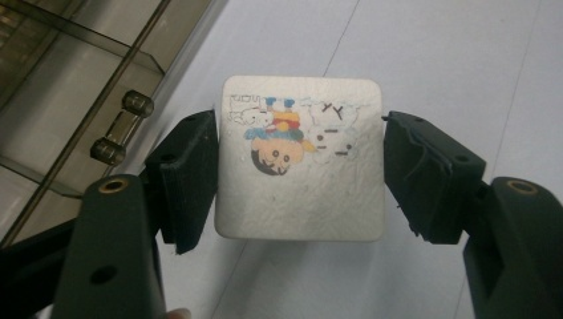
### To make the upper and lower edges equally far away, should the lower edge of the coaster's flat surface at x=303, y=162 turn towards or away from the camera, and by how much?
turn it away from the camera by 9°

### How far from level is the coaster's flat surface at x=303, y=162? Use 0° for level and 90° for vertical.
5°

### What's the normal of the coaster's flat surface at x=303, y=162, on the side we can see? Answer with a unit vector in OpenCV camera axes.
(0.00, -0.17, -0.98)

